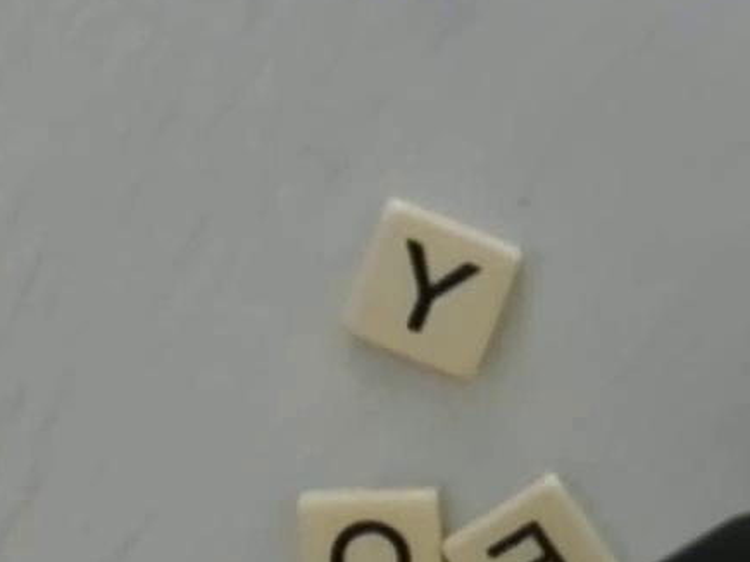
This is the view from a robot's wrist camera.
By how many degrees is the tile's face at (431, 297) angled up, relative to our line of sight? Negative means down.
-12
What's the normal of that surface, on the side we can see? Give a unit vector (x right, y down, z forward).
x=-0.19, y=0.19, z=-0.96
